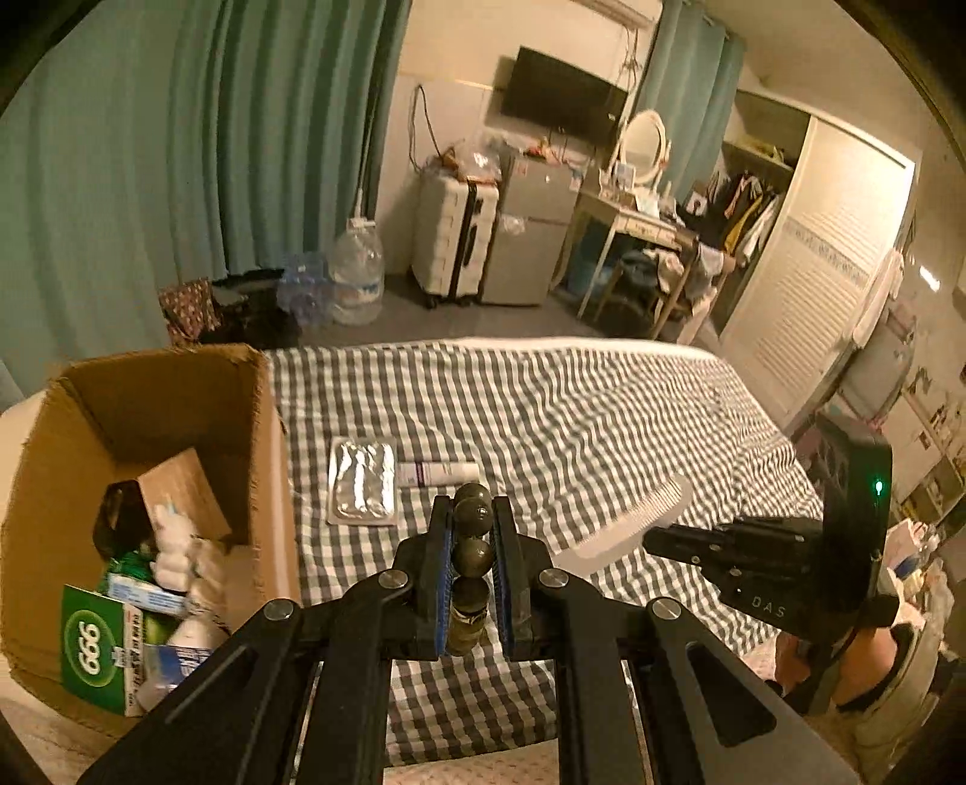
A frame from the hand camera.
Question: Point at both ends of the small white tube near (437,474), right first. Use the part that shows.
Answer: (478,472) and (396,476)

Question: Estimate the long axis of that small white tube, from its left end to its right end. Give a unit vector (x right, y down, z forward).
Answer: [0.96, 0.00, 0.28]

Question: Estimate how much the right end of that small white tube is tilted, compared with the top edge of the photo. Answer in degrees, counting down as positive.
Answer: -3

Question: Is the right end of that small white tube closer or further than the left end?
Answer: Further

